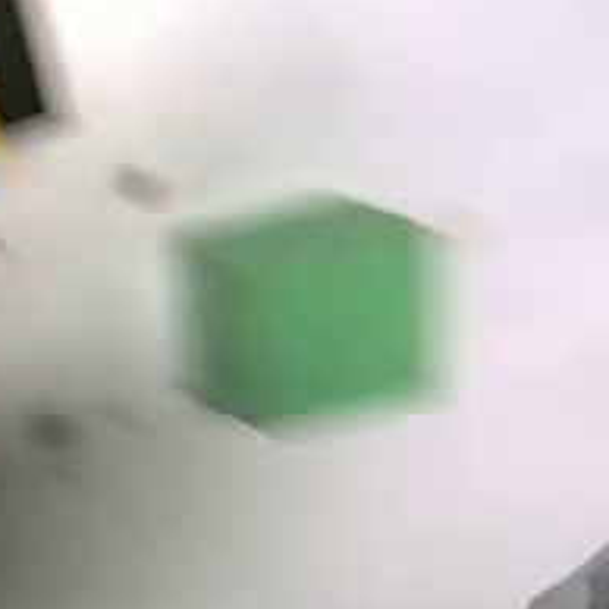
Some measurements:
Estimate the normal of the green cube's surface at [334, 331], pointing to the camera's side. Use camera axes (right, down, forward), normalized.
(0.45, 0.32, -0.84)
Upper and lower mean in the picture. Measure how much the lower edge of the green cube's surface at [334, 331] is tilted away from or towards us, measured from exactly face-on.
22° away
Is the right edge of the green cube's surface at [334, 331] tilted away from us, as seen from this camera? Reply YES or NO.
YES
